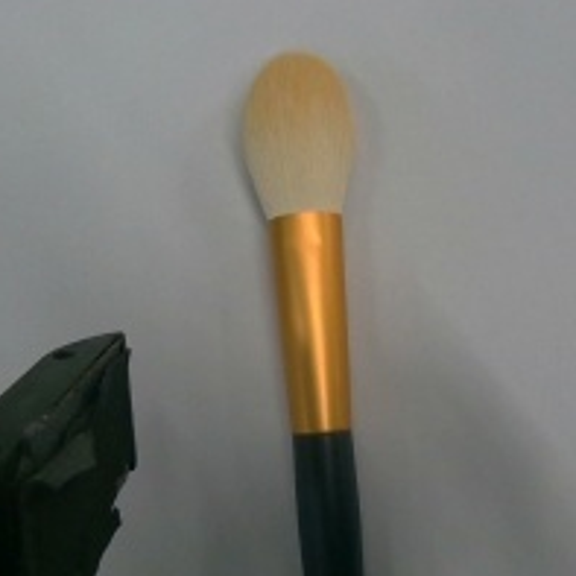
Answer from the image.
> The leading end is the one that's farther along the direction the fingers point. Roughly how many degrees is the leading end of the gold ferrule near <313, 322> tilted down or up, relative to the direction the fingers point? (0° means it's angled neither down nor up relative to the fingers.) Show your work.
Ends: upper <303, 212>; lower <324, 432>
Axis, lower to upper (right, down, forward): (-0.09, -0.98, 0.17)
Fingers: (0.03, -0.23, 0.97)
Result: Up by 67°
